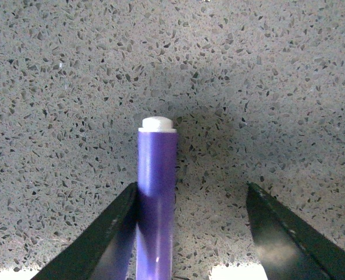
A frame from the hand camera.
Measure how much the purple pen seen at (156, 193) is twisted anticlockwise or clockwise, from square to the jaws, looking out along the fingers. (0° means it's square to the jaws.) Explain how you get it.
Ends: upper (158, 116); lower (153, 279)
Axis, lower to upper (right, down, forward): (0.04, -1.00, -0.08)
Fingers: (-0.01, -0.49, 0.87)
Result: Clockwise by 1 degree.
